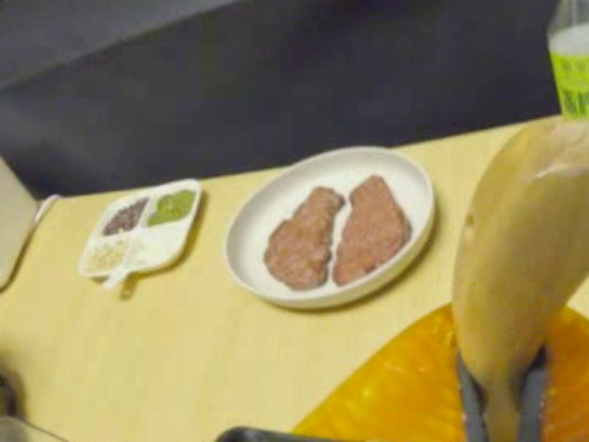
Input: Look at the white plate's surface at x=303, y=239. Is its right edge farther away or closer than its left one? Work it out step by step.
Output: Normal (right, down, forward): x=-0.45, y=-0.69, z=-0.58
Result: Closer.
